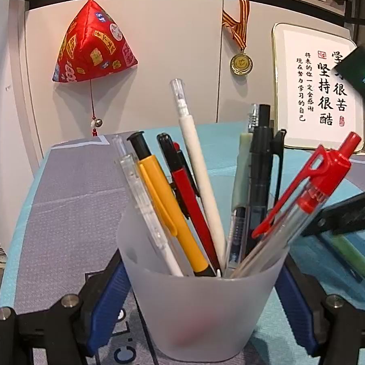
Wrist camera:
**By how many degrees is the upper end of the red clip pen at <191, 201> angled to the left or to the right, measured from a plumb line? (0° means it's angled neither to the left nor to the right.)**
25° to the left

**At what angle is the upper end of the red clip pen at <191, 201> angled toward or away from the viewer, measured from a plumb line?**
25° away from the viewer

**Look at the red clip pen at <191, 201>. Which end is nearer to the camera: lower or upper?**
The upper end

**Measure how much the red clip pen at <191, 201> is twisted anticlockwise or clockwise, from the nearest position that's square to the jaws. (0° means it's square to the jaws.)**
21° anticlockwise

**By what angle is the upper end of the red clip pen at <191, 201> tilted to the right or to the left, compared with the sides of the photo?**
22° to the left

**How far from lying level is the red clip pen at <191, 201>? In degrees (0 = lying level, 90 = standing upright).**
57°

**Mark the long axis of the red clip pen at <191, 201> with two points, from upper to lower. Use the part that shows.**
<164, 132> and <219, 270>

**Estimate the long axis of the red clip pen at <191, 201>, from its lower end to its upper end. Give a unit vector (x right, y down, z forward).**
[-0.36, -0.93, -0.09]

